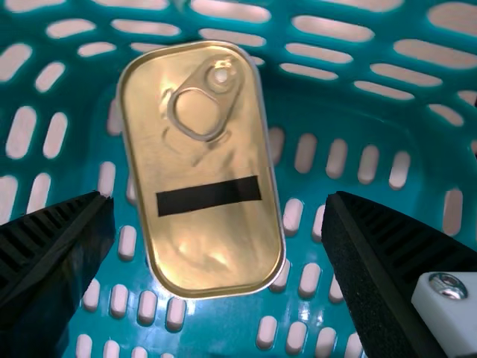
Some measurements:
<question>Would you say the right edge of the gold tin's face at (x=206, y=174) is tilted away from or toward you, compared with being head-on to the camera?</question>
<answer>Toward me.</answer>
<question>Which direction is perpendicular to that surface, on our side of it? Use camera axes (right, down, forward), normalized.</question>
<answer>x=-0.11, y=0.02, z=-0.99</answer>
